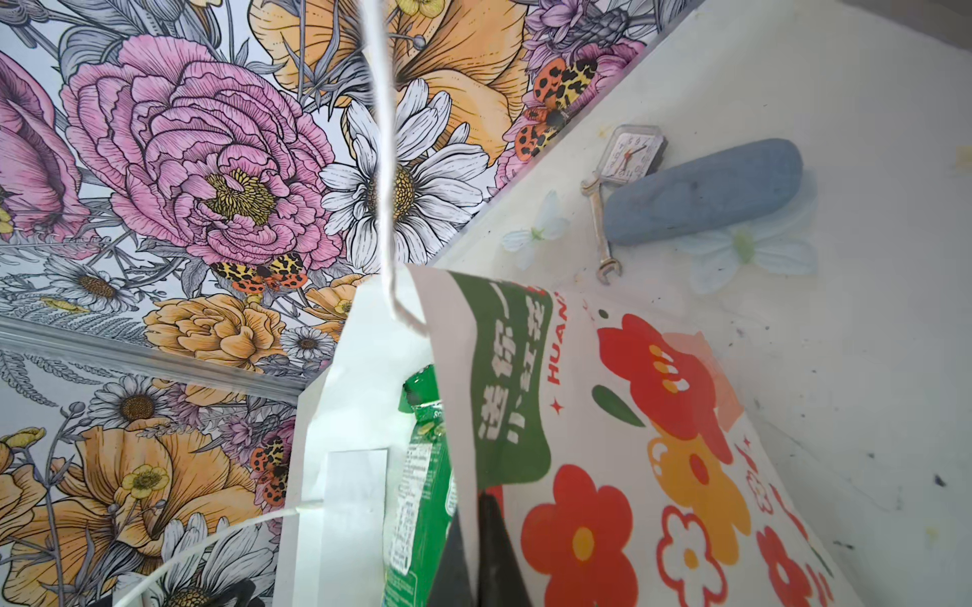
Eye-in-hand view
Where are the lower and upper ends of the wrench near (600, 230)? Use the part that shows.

(611, 284) and (589, 174)

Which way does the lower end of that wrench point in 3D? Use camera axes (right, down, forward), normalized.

(0.01, 0.87, -0.50)

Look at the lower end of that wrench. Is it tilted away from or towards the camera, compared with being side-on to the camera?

towards

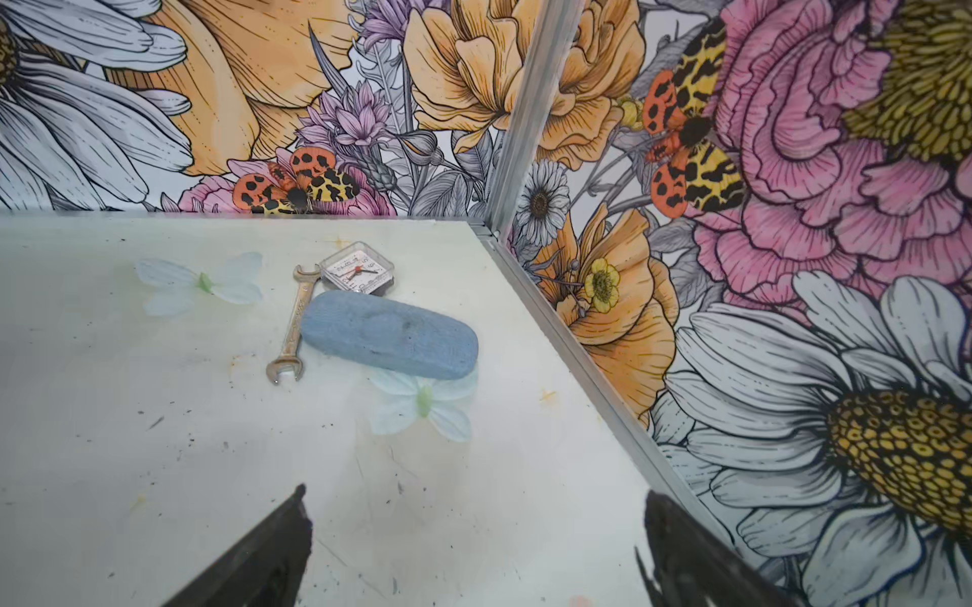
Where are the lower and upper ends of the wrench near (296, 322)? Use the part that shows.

(280, 385) and (311, 262)

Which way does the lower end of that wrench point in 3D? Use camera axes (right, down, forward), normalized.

(0.21, 0.65, -0.73)

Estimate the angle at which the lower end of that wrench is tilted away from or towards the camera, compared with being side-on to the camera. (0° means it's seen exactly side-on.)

47 degrees towards

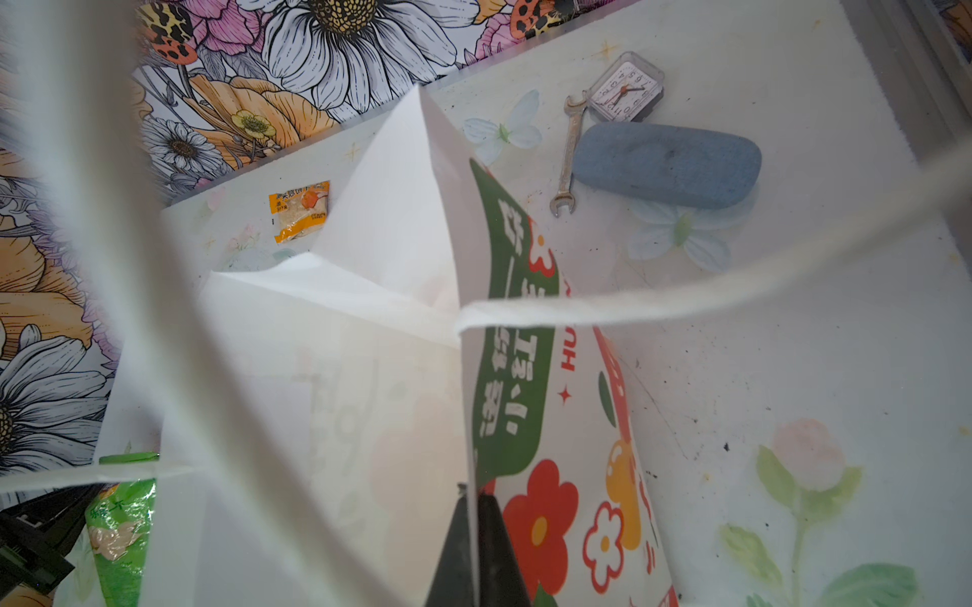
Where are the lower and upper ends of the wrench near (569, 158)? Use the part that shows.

(560, 217) and (579, 91)

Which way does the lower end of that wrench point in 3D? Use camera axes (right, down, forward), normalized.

(-0.19, 0.94, -0.27)

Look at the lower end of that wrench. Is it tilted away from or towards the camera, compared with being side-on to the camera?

towards

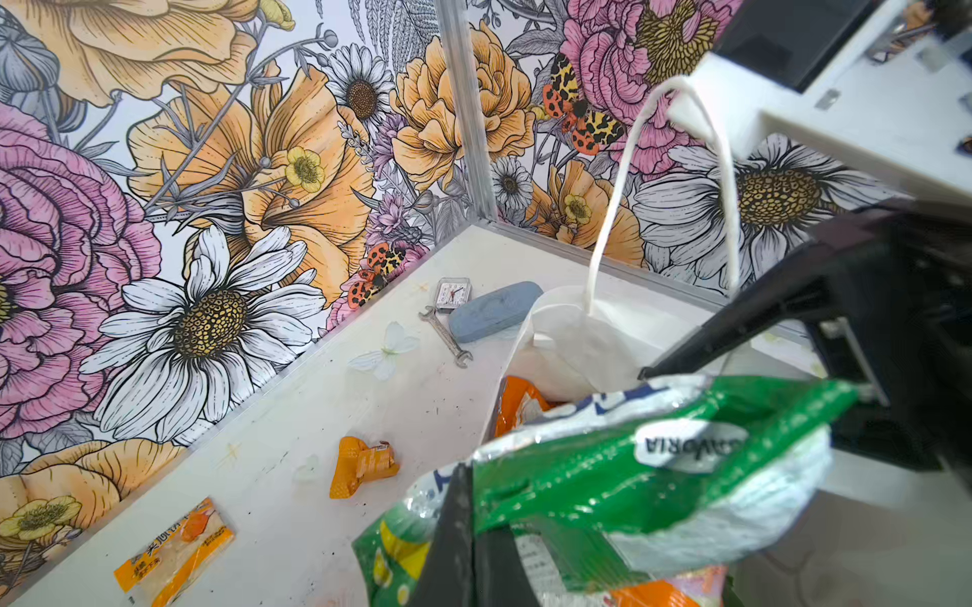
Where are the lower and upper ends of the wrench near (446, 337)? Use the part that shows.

(468, 365) and (424, 308)

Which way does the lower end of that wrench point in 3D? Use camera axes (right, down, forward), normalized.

(0.55, 0.51, -0.67)

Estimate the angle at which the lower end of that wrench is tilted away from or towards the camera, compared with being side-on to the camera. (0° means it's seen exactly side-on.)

43 degrees towards

